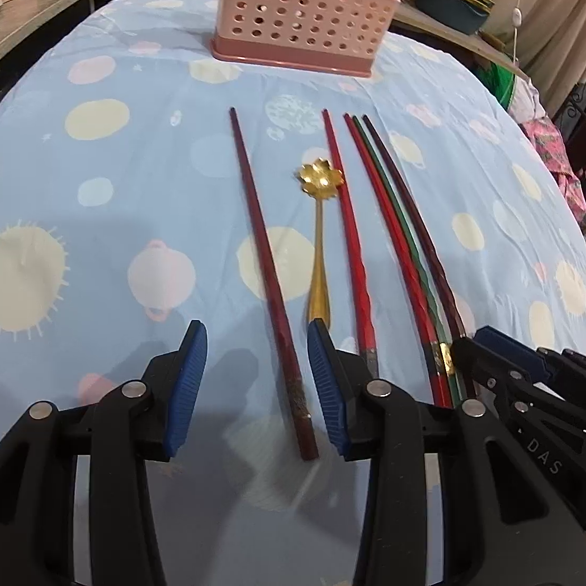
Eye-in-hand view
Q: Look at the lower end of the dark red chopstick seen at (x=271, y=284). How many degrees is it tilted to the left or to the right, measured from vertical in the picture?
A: 13° to the right
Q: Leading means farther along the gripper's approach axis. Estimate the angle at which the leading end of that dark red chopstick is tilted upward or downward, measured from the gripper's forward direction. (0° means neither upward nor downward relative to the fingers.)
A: 44° upward
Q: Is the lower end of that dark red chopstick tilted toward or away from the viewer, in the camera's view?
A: Toward the viewer
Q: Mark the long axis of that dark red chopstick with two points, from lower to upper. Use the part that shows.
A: (x=311, y=460) and (x=230, y=108)
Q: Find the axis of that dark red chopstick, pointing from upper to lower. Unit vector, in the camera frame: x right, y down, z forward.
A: (0.23, 0.91, -0.34)
